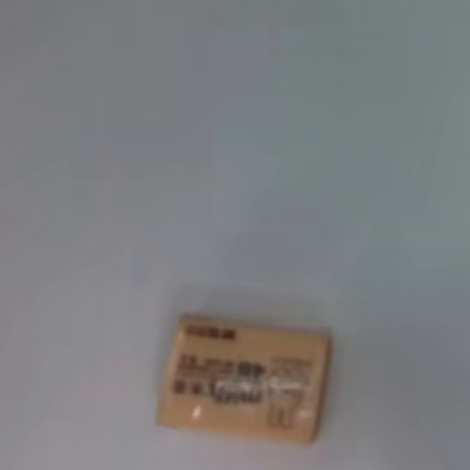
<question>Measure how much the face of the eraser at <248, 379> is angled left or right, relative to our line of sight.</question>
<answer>11° left</answer>
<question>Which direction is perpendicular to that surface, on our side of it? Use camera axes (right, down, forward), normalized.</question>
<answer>(-0.20, -0.04, -0.98)</answer>
